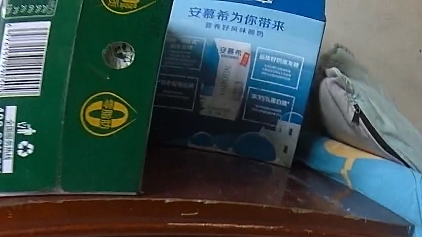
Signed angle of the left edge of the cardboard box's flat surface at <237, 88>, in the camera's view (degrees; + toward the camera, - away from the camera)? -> -1
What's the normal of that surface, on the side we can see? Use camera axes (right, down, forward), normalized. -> (-0.08, 0.04, -1.00)
